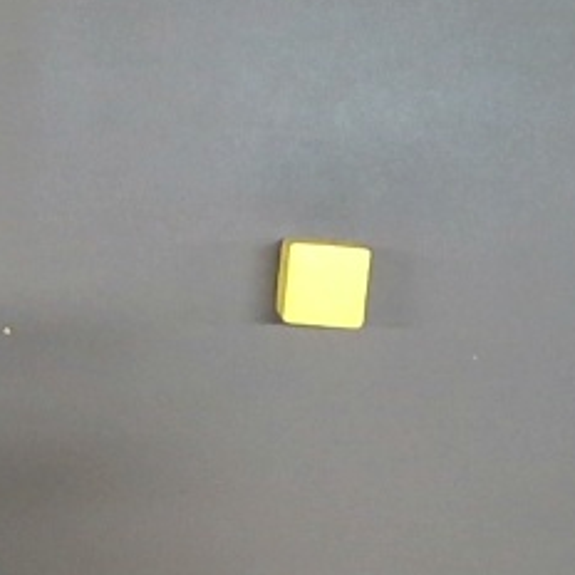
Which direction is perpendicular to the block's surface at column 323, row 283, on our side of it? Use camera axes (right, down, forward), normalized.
[0.09, 0.08, -0.99]
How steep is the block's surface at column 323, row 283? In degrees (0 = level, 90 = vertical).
2 deg.
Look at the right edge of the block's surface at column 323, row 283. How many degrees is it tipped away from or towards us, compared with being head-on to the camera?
7 deg away from us.
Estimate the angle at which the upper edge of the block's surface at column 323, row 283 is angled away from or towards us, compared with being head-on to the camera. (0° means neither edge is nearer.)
5 deg towards us.
